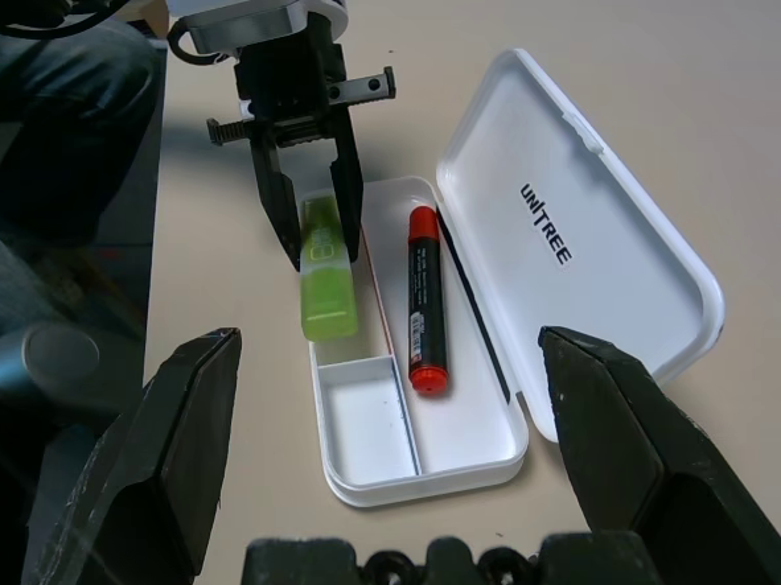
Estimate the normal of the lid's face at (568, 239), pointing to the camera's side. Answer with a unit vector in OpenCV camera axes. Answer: x=-0.92, y=-0.12, z=-0.38
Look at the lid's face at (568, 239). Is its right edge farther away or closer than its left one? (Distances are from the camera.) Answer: closer
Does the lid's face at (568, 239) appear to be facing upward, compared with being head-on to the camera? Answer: yes
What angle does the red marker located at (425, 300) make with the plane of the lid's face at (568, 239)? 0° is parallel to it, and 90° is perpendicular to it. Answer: 10 degrees
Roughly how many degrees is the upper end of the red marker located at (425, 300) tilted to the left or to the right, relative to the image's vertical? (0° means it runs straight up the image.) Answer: left by 2 degrees
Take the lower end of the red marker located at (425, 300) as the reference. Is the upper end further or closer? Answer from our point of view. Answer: further
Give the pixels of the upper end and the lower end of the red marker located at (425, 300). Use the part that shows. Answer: (422, 206) and (429, 394)
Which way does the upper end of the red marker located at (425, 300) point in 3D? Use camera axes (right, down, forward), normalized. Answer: x=0.02, y=-0.74, z=0.68
